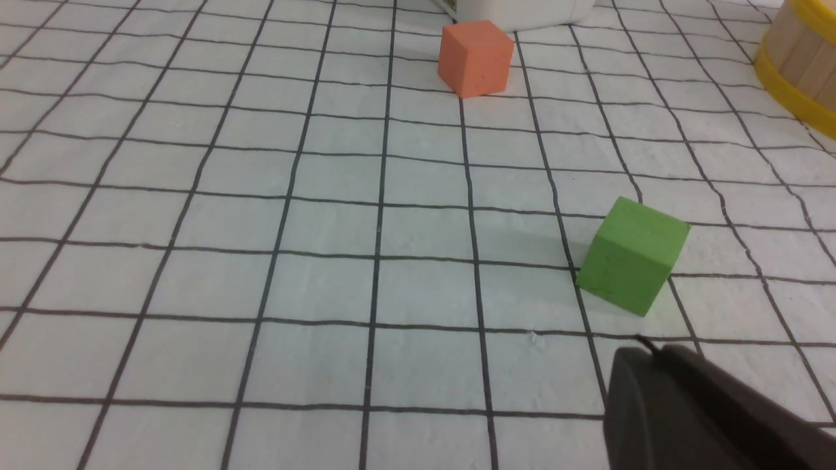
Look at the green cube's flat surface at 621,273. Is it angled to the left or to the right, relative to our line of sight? left
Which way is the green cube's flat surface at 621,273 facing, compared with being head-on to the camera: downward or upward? down
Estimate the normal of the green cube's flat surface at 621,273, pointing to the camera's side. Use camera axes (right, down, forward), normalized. (-0.53, 0.55, -0.65)
